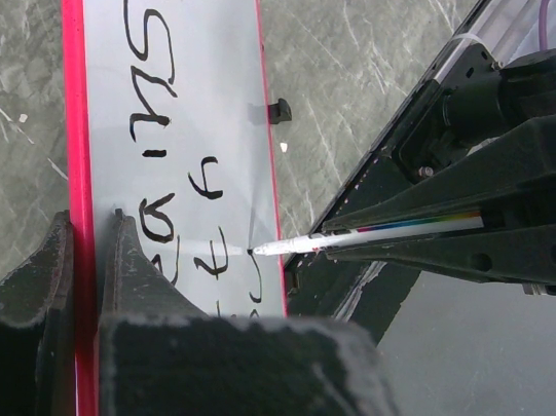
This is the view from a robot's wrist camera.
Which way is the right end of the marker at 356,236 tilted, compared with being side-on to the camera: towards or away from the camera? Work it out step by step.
Ends: right 482,218; left 253,251
Axis, left to right (right, down, forward): x=0.88, y=-0.20, z=-0.42
Result: towards
